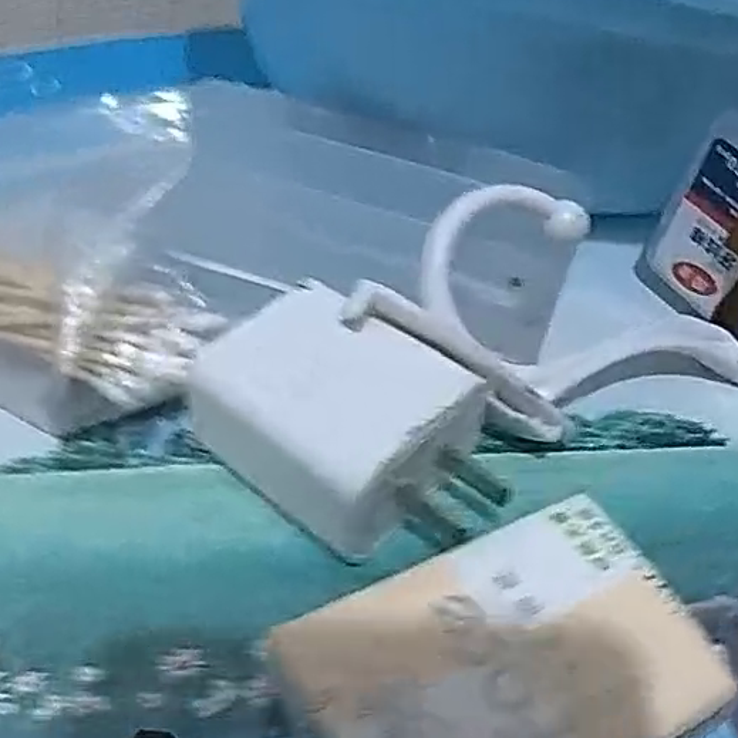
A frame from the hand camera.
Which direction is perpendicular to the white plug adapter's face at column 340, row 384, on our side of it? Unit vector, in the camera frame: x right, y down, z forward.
[0.03, -0.69, -0.72]
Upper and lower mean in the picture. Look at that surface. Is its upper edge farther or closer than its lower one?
Farther.
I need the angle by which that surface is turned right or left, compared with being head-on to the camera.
0 degrees.
